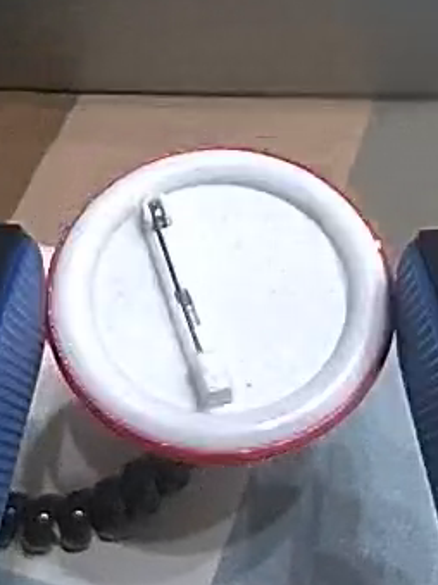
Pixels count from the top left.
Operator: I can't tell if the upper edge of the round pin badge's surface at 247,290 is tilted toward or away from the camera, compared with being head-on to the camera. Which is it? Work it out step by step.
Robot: Normal (right, down, forward): (-0.03, -0.34, -0.94)
Result: away from the camera
